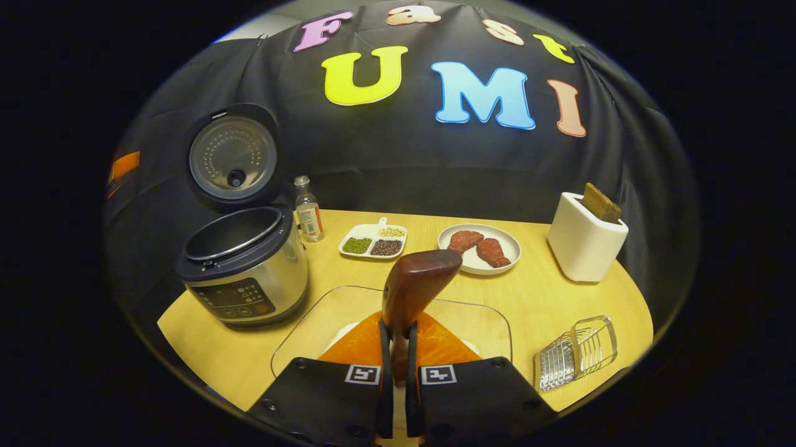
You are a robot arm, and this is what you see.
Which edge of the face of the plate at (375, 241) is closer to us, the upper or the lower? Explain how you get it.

Normal (right, down, forward): [-0.03, -0.89, -0.45]
Result: lower

